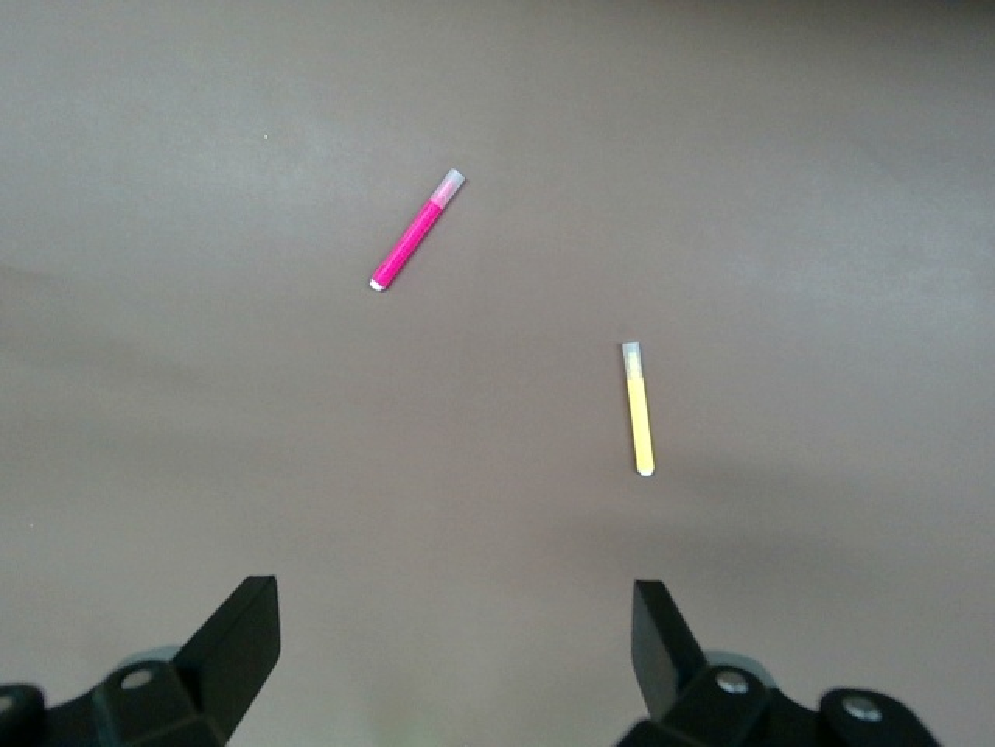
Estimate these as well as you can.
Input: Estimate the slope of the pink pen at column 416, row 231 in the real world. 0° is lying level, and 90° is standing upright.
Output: 2°
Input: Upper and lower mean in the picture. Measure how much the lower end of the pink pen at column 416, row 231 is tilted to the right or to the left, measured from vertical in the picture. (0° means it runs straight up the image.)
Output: to the left by 36°
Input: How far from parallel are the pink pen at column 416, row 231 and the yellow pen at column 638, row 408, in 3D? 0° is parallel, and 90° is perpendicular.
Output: 45°
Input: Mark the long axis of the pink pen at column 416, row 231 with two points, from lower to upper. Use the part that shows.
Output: column 374, row 289 and column 459, row 172
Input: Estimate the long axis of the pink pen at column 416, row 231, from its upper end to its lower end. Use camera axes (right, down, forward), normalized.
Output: (-0.60, 0.79, 0.10)
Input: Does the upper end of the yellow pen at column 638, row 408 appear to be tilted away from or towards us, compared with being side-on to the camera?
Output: towards us
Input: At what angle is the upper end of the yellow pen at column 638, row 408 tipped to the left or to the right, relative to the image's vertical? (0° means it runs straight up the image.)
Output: to the left by 7°
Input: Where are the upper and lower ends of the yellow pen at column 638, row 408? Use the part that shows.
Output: column 630, row 342 and column 646, row 475
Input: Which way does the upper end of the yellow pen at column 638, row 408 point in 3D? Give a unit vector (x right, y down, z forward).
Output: (-0.15, -0.98, -0.12)
